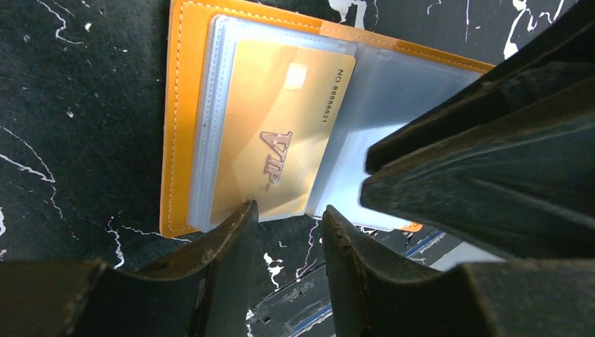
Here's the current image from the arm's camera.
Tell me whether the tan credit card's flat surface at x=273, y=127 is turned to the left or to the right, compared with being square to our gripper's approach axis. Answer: right
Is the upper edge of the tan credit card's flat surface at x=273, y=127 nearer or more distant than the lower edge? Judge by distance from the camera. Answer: nearer
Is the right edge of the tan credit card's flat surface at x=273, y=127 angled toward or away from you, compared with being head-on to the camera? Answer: away
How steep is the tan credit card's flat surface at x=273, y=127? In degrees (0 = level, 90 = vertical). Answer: 2°
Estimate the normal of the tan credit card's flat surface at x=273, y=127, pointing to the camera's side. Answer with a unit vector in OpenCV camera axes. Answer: x=0.48, y=0.52, z=-0.71
